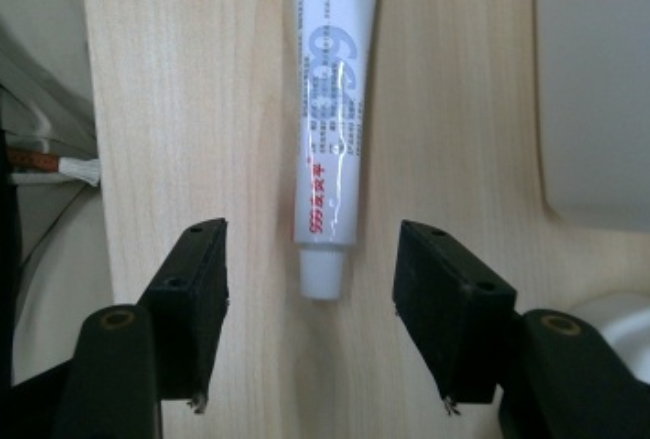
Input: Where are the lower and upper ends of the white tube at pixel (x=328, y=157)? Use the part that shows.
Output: (x=318, y=298) and (x=337, y=0)
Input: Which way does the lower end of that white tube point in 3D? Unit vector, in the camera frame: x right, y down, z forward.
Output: [-0.06, 1.00, -0.04]
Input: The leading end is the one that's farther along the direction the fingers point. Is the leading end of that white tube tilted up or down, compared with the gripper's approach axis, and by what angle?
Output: 70° up.
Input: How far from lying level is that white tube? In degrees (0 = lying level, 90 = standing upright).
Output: 3°.
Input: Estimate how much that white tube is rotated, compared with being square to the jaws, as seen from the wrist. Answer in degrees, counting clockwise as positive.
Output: 4
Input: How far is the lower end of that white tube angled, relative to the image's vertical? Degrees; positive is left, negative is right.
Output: 4
